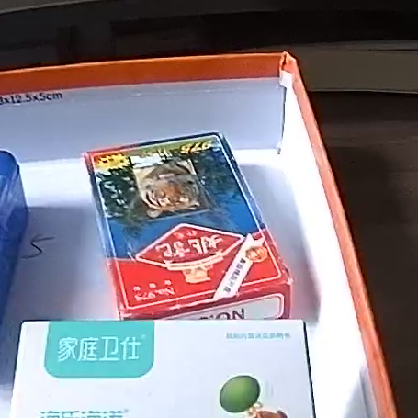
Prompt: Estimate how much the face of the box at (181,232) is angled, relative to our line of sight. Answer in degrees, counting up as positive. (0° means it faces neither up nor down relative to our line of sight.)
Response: 44

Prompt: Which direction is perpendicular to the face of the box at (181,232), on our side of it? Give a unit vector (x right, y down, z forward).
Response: x=-0.01, y=-0.72, z=-0.69

